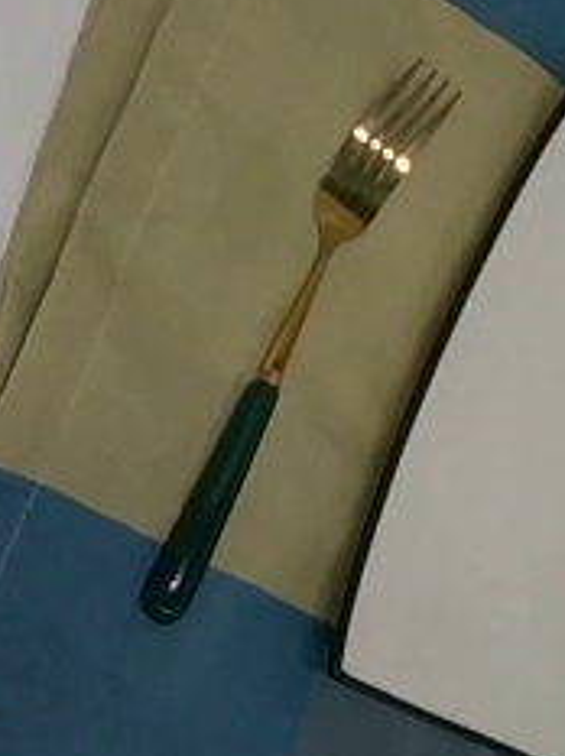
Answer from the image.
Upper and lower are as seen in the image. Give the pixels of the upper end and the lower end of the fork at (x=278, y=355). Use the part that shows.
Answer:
(x=418, y=57) and (x=154, y=620)
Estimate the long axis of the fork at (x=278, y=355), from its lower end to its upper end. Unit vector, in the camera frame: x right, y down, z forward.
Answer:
x=0.41, y=-0.88, z=0.23
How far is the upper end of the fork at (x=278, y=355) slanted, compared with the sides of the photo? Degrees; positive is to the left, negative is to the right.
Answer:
-25
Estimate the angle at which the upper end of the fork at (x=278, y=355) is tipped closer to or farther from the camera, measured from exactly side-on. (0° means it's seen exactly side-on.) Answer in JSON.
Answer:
{"direction": "farther", "degrees": 15}
